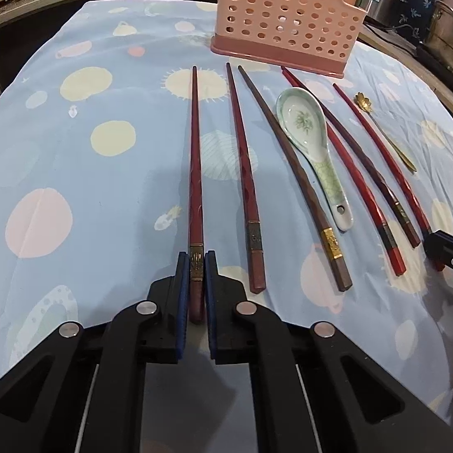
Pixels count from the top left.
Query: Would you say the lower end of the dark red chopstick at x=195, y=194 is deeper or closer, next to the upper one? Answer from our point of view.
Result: closer
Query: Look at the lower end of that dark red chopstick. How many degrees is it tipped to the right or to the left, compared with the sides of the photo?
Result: 0 degrees
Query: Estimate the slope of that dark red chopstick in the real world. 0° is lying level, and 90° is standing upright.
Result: 1 degree
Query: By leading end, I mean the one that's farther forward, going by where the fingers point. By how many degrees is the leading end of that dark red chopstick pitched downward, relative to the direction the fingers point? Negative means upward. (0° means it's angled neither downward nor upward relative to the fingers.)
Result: -39
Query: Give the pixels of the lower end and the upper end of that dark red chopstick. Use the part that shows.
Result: x=196, y=322 and x=194, y=66
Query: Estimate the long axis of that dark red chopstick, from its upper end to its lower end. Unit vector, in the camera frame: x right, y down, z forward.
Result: (0.07, 0.88, -0.47)
